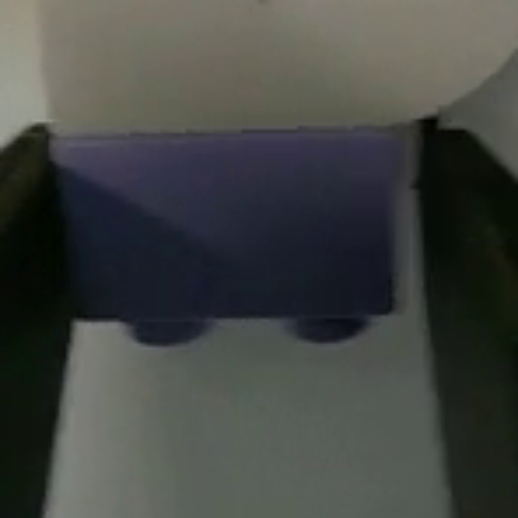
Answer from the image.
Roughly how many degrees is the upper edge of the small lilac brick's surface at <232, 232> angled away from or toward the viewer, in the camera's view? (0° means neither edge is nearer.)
toward the viewer by 25°
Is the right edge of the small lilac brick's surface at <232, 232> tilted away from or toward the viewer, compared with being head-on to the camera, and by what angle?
toward the viewer by 5°
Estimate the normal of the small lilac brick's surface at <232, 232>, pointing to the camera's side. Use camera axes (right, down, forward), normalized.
(-0.06, 0.44, -0.89)
